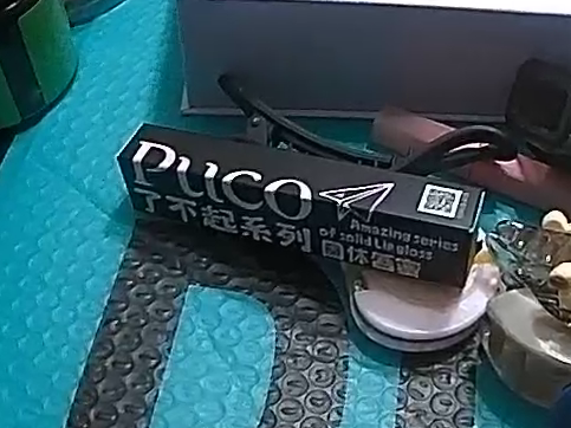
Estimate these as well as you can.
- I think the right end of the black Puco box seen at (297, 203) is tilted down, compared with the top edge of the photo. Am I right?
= Yes.
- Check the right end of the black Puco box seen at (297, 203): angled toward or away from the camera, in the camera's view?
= Toward.
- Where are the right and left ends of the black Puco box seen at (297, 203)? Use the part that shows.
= (475, 244) and (118, 160)
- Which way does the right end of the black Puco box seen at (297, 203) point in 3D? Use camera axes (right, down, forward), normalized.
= x=0.92, y=0.22, z=-0.33
